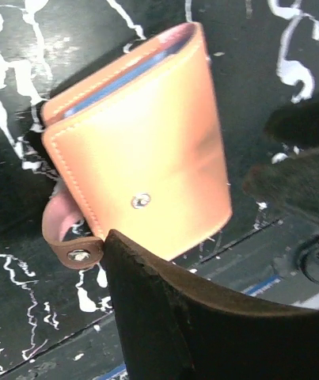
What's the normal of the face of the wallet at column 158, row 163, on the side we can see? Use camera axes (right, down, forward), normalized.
[0.61, 0.48, -0.63]

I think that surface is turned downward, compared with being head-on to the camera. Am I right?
Yes

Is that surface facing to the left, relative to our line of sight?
No

